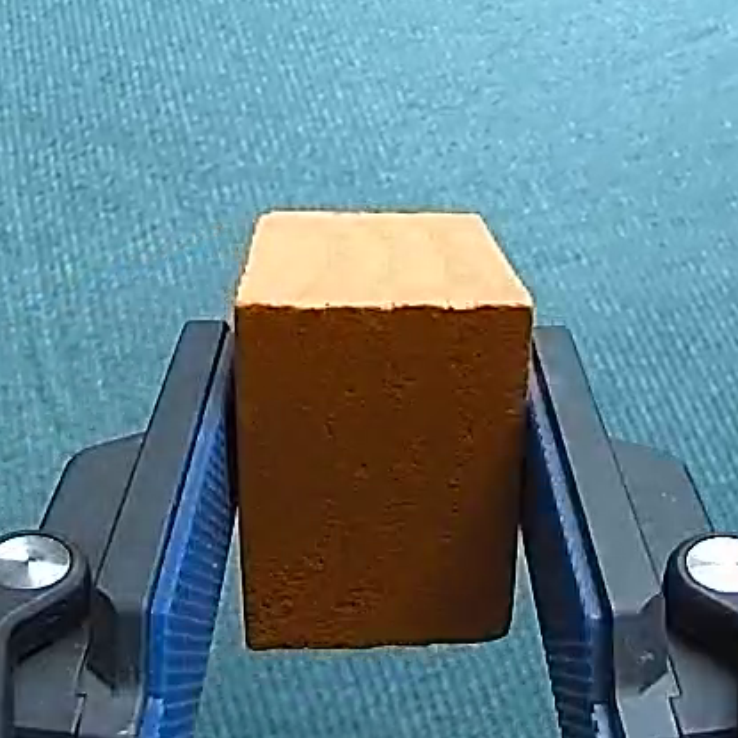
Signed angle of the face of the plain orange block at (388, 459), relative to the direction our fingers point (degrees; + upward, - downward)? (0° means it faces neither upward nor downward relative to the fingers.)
10
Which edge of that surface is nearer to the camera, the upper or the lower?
Upper
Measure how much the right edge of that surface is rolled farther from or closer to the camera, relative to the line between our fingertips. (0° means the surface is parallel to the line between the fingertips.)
0 degrees
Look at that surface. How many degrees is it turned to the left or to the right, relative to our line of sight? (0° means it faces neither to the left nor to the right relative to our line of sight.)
2 degrees right
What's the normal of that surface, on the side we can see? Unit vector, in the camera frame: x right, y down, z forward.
[0.02, 0.35, -0.93]
